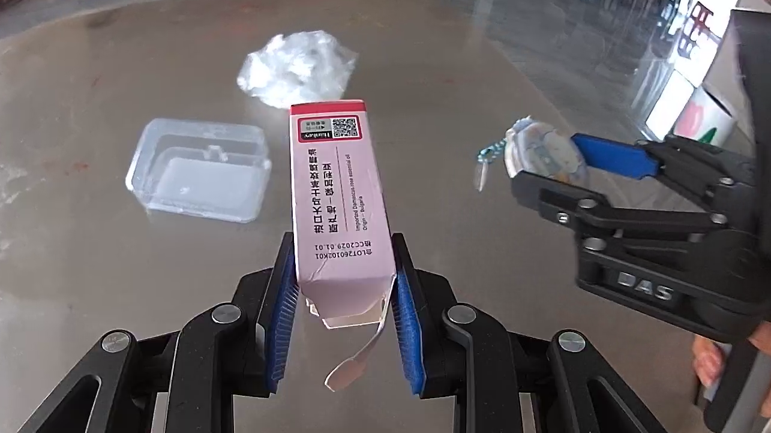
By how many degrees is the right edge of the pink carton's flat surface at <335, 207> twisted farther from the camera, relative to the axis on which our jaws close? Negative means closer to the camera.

2

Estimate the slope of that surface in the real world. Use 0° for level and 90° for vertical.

7°

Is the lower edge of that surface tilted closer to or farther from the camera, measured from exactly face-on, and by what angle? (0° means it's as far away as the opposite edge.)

30° closer to the camera

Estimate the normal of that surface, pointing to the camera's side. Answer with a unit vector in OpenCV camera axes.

(0.15, -0.49, -0.86)

